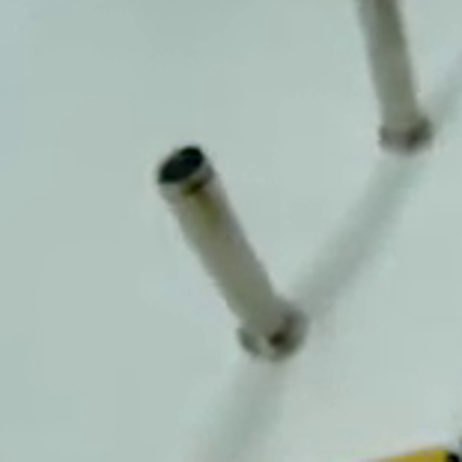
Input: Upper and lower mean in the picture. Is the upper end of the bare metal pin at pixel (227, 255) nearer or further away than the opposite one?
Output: nearer
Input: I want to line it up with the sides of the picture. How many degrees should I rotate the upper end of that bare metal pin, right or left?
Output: turn it right by 29 deg
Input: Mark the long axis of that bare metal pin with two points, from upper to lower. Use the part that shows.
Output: (174, 154) and (286, 353)
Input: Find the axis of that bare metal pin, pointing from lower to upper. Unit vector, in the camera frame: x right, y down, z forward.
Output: [-0.34, -0.65, -0.68]
